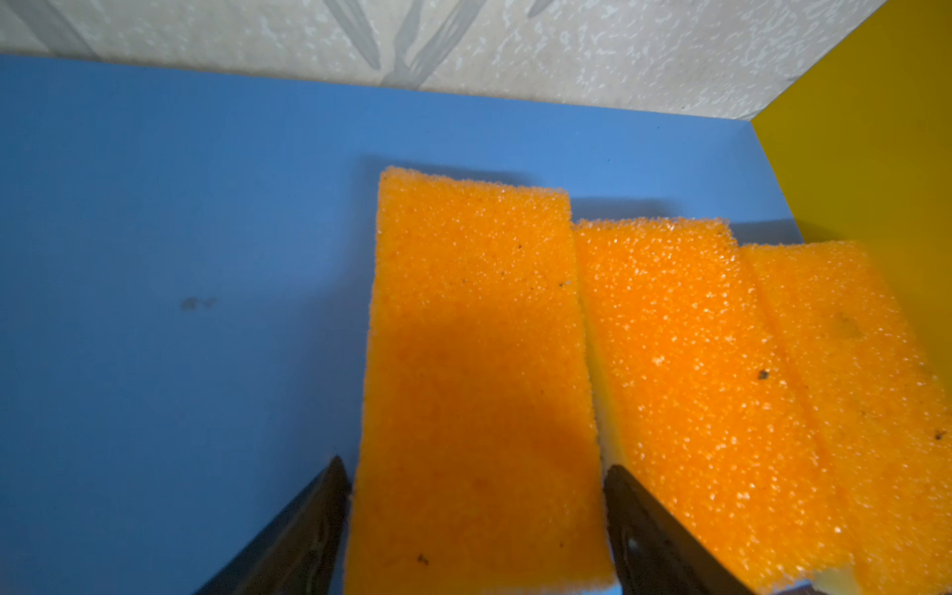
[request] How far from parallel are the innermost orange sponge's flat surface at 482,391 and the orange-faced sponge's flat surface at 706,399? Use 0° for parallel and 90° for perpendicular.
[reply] 3°.
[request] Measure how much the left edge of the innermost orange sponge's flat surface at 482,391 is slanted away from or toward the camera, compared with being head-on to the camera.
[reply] 13° toward the camera.
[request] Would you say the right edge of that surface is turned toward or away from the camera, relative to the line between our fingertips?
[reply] Away from the camera.
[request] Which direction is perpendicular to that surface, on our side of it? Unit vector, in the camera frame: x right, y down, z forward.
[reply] [0.20, -0.37, -0.91]
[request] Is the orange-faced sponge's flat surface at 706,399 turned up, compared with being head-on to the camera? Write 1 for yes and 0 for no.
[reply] 1
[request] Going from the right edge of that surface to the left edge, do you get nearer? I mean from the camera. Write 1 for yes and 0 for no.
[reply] 1
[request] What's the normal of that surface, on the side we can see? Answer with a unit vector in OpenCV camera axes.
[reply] [0.18, -0.33, -0.93]
